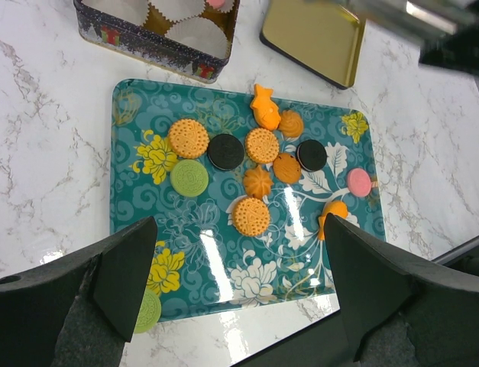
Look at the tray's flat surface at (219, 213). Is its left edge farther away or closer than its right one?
Closer.
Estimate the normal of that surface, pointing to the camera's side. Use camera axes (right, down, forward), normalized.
x=0.38, y=-0.19, z=-0.90
